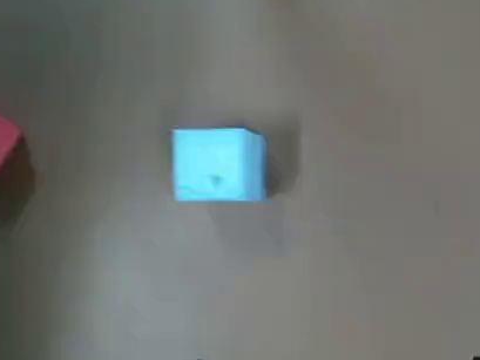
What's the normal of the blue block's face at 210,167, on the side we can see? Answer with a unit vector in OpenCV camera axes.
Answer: x=-0.36, y=0.01, z=-0.93
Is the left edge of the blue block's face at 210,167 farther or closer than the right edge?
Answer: farther
